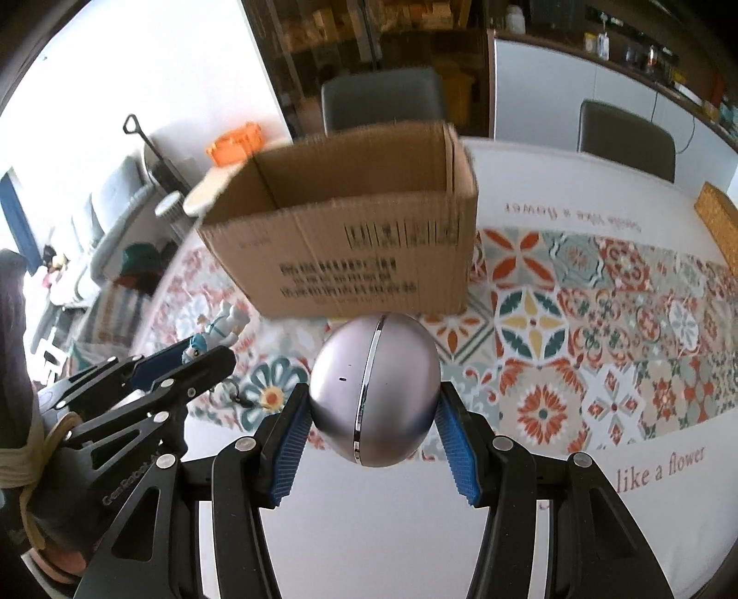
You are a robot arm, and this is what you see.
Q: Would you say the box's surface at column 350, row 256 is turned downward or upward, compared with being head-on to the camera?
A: Down
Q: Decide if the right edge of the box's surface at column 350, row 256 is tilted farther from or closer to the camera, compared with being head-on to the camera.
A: Closer
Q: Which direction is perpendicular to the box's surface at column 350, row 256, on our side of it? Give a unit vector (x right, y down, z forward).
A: x=-0.09, y=0.83, z=-0.55
